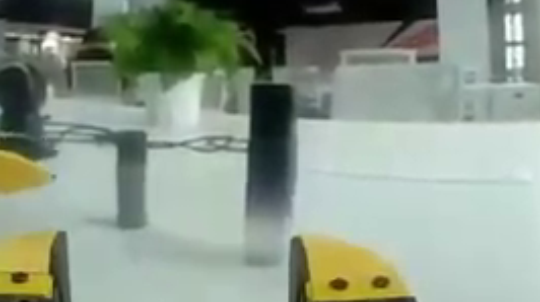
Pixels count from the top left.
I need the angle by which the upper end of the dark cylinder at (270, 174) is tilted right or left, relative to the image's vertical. 3 degrees right
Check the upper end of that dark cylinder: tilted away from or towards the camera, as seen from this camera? towards
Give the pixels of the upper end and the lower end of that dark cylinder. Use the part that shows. (273, 84) and (264, 263)
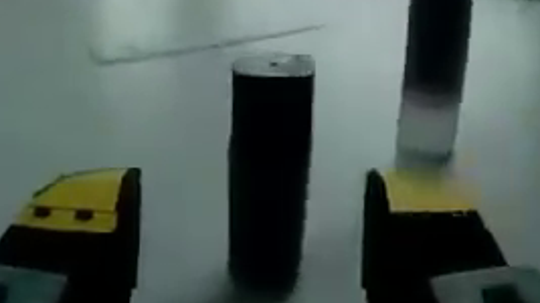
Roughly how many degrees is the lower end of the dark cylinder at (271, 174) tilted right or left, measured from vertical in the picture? 4 degrees left
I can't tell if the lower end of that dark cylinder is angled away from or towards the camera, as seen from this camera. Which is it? away
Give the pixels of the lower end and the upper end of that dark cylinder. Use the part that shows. (262, 291) and (277, 55)
